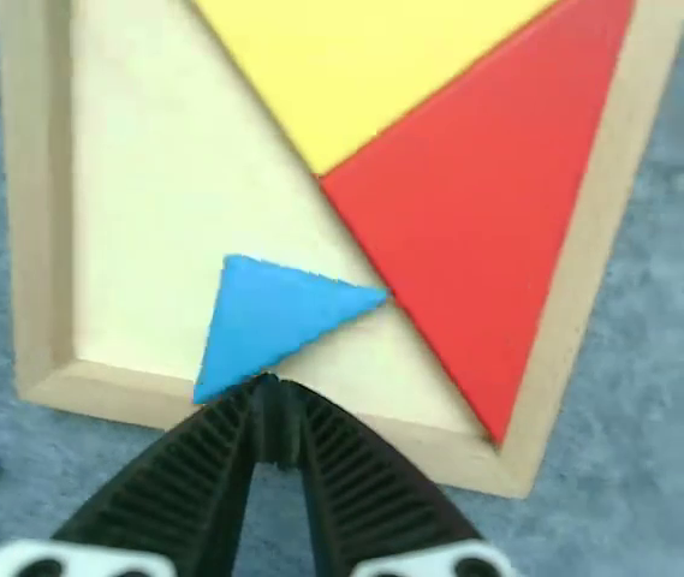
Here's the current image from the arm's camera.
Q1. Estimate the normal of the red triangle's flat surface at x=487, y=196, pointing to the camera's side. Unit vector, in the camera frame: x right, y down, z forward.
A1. x=-0.03, y=0.31, z=-0.95

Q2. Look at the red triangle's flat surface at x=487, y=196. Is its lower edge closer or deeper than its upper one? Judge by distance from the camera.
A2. Deeper

